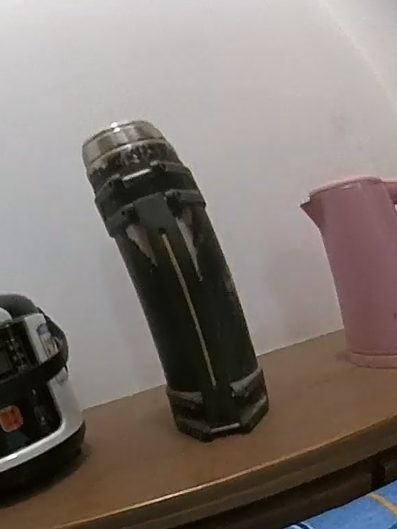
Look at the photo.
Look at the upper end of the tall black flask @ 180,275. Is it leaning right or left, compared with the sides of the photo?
left
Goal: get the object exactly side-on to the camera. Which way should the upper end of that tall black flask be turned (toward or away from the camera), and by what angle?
turn it toward the camera by 2 deg
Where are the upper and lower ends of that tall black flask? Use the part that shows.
116,122 and 220,437
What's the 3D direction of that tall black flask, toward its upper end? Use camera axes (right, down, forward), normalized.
[-0.28, -0.96, 0.05]
